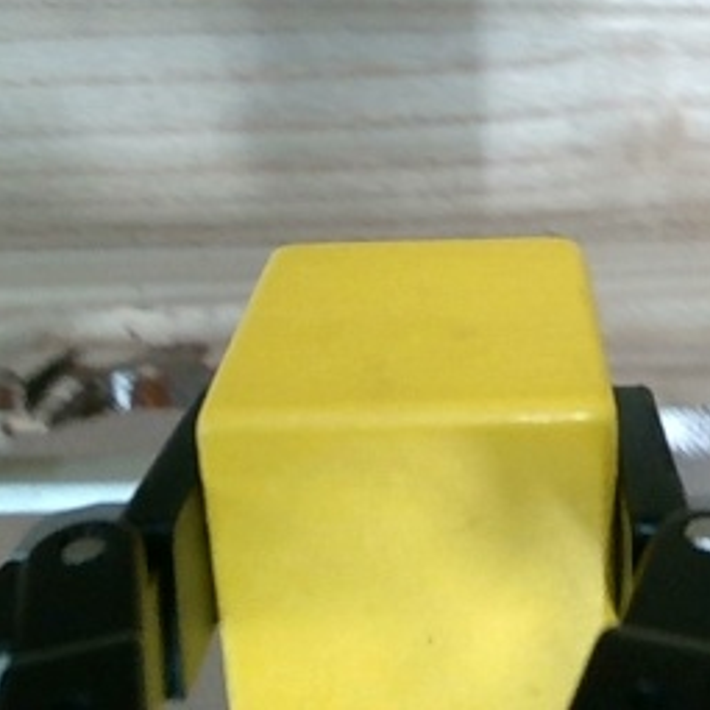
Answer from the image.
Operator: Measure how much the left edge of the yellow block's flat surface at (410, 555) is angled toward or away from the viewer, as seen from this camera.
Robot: 3 degrees away from the viewer
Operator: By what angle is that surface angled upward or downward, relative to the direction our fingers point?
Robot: 5 degrees downward
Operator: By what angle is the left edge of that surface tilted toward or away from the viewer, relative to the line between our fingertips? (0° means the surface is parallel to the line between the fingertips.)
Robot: 0 degrees
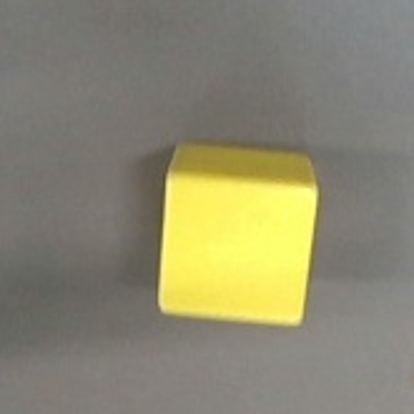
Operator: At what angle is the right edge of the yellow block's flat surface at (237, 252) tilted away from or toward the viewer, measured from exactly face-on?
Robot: 3 degrees toward the viewer
